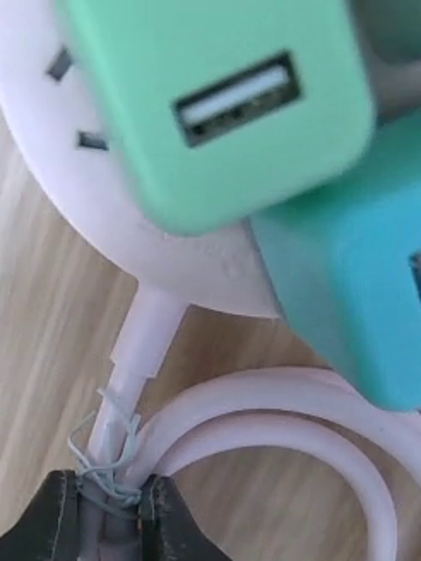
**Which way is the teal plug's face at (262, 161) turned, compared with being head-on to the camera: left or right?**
Right.

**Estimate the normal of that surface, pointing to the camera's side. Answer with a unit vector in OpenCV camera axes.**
[0.21, 0.27, -0.94]

